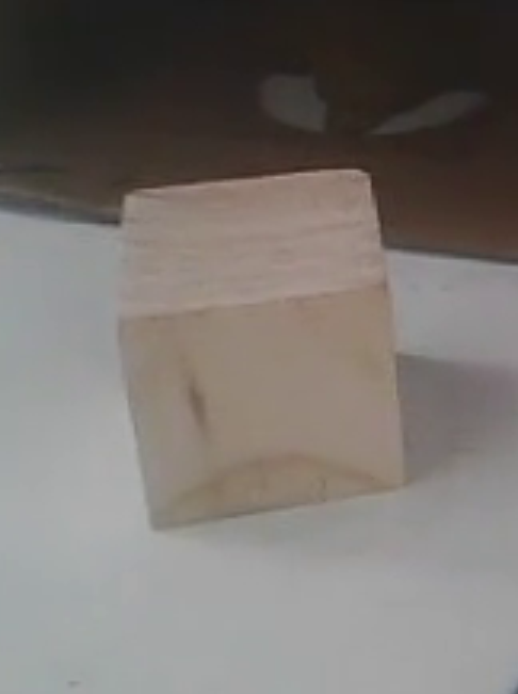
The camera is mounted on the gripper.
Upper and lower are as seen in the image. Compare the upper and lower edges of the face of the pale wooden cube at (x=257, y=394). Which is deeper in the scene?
lower
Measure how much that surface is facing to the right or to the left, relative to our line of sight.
2 degrees right
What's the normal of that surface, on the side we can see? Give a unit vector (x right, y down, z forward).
[0.03, 0.55, -0.83]
